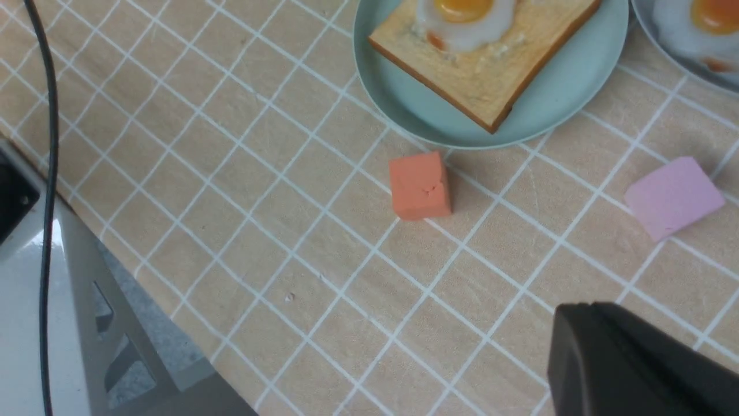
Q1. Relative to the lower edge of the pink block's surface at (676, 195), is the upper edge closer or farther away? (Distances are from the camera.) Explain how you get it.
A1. Normal (right, down, forward): x=-0.29, y=-0.24, z=-0.93
Result: farther away

